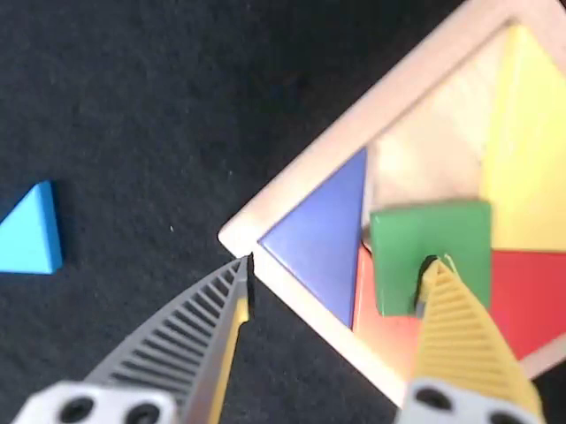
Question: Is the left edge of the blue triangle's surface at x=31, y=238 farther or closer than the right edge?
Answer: farther

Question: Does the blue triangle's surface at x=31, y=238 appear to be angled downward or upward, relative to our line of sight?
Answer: down

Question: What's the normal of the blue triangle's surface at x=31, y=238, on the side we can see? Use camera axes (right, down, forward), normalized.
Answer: (-0.08, 0.32, -0.94)

